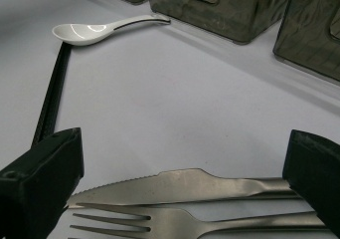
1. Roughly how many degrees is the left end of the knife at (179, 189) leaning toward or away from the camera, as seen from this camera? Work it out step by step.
Ends: left (68, 193); right (296, 184)
Axis, right to left (right, down, forward): [-0.99, 0.08, 0.08]
Result: 4° away
